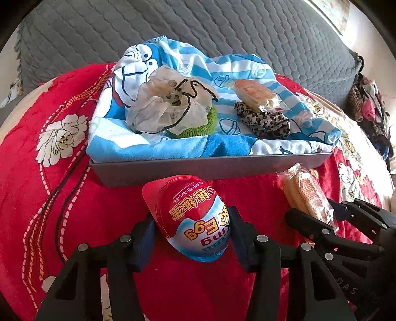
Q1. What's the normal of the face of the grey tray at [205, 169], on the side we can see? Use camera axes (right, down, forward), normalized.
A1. (0.18, 0.79, -0.59)

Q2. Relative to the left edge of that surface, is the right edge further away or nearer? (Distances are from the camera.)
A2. further away

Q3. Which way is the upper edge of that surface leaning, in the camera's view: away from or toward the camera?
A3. toward

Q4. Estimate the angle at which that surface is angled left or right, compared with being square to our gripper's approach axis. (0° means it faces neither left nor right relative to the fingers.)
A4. right by 12 deg

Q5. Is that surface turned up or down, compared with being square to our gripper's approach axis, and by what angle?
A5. down by 41 deg

